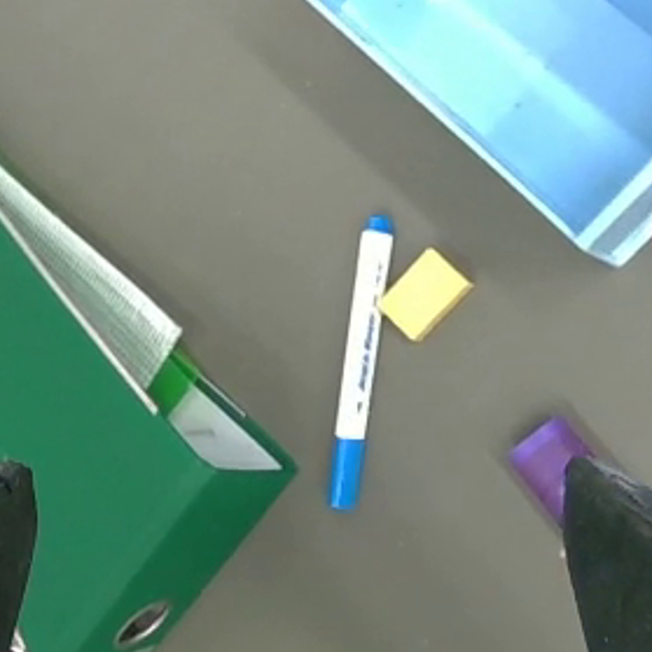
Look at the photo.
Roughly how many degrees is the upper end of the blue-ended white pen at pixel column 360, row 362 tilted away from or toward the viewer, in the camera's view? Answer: 0 degrees
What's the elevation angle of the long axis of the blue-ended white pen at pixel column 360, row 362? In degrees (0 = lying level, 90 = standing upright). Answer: 1 degree
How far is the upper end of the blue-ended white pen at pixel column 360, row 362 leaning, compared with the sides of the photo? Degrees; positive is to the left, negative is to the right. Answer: -8
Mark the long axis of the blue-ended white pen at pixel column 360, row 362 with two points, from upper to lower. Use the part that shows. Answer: column 380, row 215 and column 339, row 509
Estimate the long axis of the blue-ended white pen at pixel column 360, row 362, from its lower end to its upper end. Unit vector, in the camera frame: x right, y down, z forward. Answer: [0.14, -0.99, 0.04]
